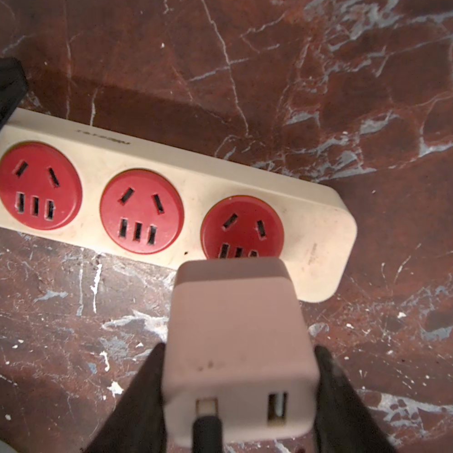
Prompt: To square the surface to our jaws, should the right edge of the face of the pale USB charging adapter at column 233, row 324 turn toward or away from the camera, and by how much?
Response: 0°

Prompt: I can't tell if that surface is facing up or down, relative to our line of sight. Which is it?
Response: Up

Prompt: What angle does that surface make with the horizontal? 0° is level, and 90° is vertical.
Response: 81°

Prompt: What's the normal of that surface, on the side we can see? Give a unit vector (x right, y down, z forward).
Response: x=-0.02, y=-0.83, z=-0.56

